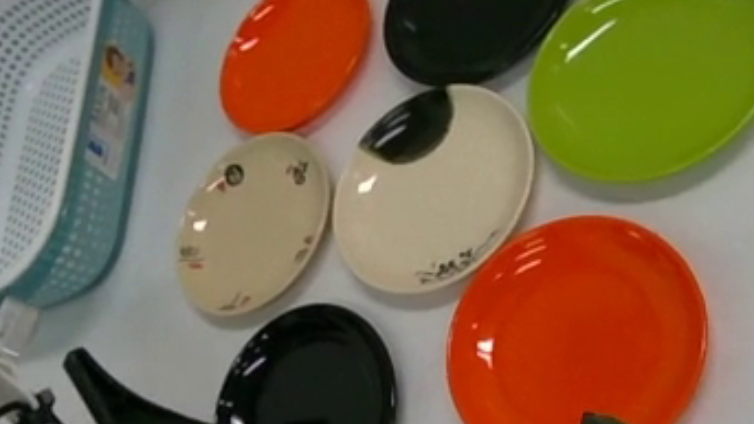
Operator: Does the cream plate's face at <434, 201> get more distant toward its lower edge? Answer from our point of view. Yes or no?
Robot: No
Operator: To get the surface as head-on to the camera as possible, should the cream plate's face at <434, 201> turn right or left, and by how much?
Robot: Turn it right by 32 degrees
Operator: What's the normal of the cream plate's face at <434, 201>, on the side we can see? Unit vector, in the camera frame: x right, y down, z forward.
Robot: (-0.54, -0.39, -0.75)
